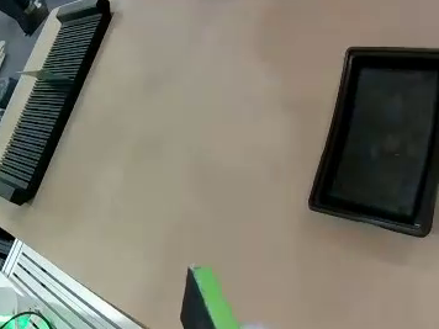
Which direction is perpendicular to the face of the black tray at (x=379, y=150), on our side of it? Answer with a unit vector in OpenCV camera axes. [-0.54, -0.37, -0.76]
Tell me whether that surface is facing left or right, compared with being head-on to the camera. Left.
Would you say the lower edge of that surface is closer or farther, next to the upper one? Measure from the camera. Closer.
